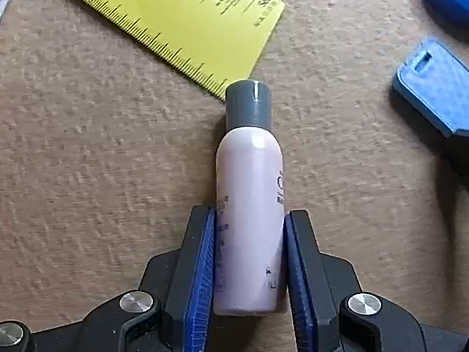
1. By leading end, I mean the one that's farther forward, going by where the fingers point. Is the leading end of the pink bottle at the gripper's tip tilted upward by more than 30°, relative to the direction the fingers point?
Yes
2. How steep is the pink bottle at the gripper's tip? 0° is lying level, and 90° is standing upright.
9°
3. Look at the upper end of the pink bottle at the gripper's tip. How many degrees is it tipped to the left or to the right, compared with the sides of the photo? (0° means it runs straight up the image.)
Left by 1°
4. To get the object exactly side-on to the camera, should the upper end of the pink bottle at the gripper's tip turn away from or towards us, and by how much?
Turn it towards us by 22°
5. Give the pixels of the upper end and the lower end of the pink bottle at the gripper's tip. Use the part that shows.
x=248, y=79 and x=251, y=315
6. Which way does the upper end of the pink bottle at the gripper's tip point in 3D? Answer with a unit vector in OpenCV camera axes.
x=0.01, y=-0.92, z=0.39
